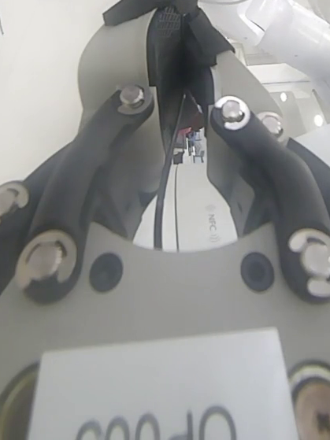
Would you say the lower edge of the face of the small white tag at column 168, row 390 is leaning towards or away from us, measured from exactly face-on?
towards us
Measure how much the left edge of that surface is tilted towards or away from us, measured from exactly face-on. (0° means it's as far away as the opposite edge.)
2 degrees away from us
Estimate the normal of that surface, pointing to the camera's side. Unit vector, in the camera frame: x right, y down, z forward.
x=-0.05, y=-0.42, z=-0.91
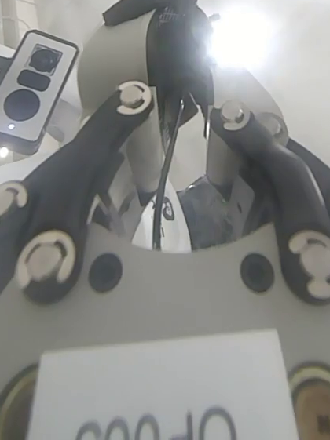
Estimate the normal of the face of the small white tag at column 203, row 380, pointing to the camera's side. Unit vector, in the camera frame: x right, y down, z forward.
x=-0.04, y=-0.32, z=-0.95
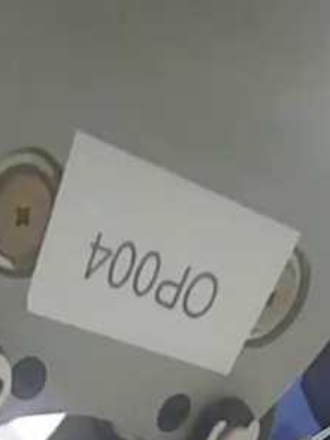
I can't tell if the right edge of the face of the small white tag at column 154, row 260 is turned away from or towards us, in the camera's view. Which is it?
away from us
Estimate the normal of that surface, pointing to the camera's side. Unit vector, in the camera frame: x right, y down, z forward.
x=0.42, y=0.25, z=-0.87
